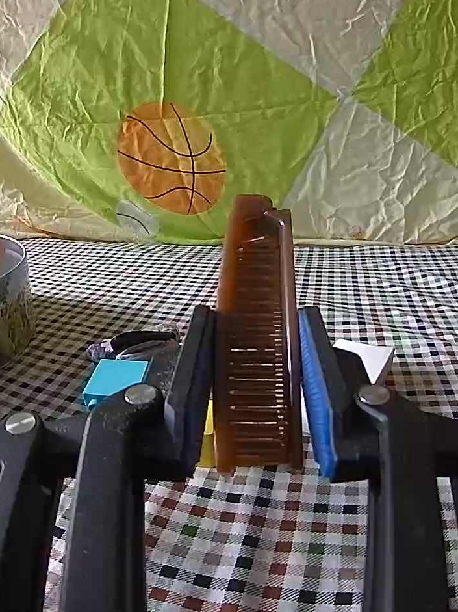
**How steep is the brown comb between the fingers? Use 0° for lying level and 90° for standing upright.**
39°

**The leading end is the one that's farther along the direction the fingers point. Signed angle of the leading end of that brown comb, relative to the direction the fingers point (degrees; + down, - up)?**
-36

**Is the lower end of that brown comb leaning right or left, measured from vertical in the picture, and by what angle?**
0°

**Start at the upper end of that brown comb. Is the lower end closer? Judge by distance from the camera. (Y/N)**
Y

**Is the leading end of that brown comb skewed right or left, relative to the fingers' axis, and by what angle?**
Right by 1°

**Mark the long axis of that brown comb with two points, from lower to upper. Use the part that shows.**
(257, 474) and (259, 195)

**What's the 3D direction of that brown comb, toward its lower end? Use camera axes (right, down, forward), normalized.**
[-0.05, 0.90, -0.44]

